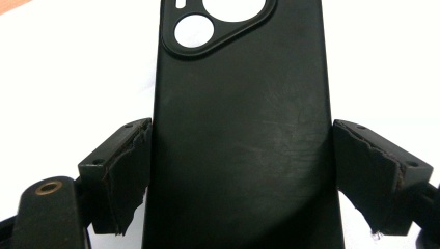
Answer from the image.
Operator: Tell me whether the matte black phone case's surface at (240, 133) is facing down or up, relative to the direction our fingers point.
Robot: Up.
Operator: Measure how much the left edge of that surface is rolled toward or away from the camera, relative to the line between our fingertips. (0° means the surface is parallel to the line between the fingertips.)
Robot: 1° toward.
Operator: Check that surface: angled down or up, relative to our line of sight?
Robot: Up.
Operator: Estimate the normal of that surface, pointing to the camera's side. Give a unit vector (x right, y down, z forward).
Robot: (0.01, -0.19, -0.98)
